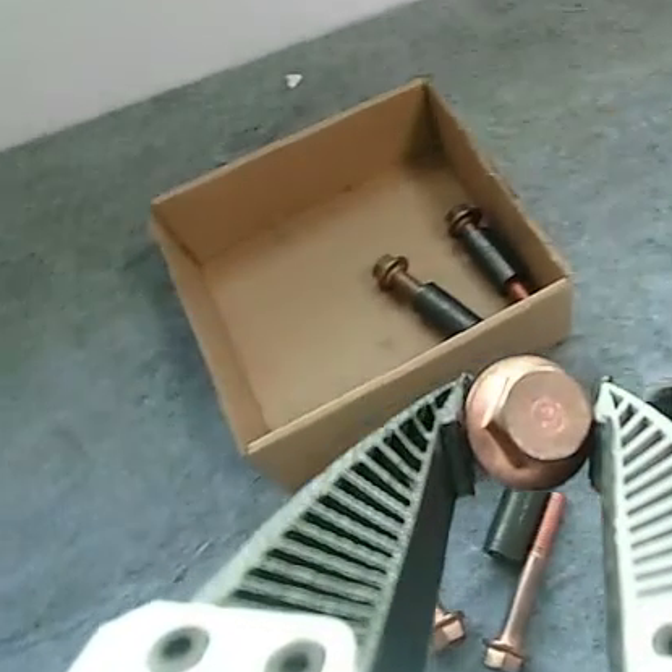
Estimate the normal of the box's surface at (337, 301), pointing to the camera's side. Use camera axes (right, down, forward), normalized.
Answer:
x=-0.26, y=-0.44, z=-0.86
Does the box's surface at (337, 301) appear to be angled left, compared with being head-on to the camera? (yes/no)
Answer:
yes
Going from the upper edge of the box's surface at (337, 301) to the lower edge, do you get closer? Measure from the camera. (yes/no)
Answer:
yes
